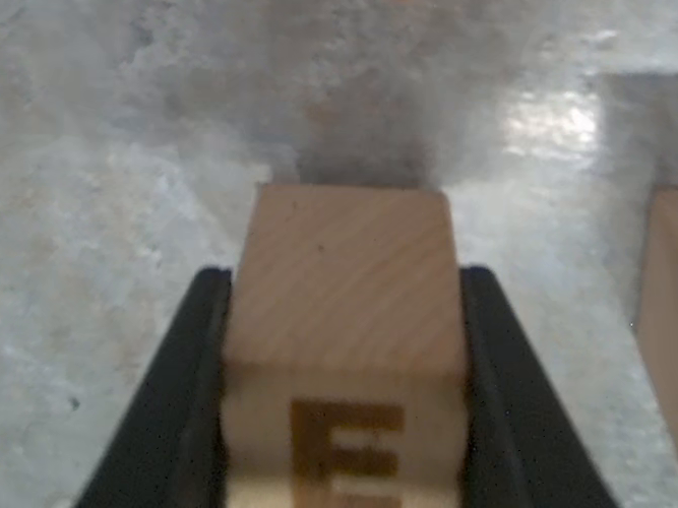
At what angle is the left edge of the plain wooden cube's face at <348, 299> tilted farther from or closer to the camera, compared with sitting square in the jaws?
0°
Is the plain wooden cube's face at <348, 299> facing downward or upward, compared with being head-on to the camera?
Up
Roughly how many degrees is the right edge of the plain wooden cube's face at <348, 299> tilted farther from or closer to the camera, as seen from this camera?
0°
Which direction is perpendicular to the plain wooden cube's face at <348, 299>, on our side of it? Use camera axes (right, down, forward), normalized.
x=0.00, y=-0.70, z=-0.71
